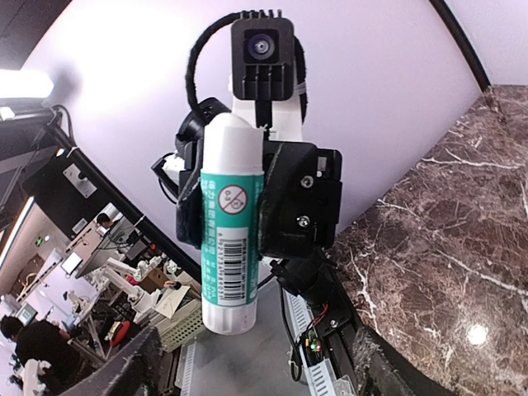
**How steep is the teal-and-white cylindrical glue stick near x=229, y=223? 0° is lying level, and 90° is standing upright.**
45 deg

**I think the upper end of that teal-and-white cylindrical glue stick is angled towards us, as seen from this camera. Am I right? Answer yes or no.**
yes

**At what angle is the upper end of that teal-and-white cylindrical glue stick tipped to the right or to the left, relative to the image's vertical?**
right by 2 deg

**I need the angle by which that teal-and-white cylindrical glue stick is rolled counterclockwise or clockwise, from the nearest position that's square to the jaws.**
CW by 4 deg

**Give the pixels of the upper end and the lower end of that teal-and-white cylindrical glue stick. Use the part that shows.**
x=234, y=113 and x=227, y=334

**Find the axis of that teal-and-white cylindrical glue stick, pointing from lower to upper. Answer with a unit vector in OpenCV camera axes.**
(0.06, -0.98, -0.19)

